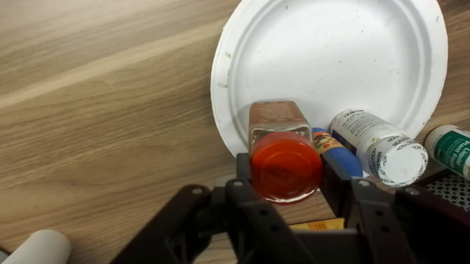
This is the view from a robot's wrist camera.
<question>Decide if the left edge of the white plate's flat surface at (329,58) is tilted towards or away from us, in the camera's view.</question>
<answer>towards us</answer>
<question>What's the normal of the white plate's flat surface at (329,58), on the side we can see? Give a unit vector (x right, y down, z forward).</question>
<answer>x=0.09, y=0.36, z=-0.93</answer>
